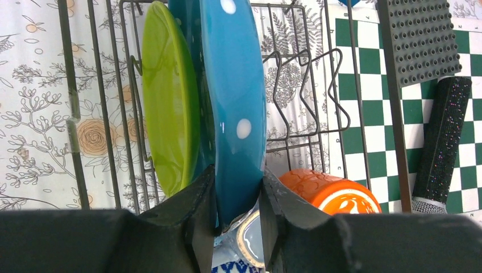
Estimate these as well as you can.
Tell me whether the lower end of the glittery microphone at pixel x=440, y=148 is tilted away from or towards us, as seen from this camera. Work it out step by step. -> Ends: lower x=425, y=215; upper x=456, y=77
Axis, upper to lower (right, down, forward): x=-0.32, y=0.94, z=-0.14
Result: towards us
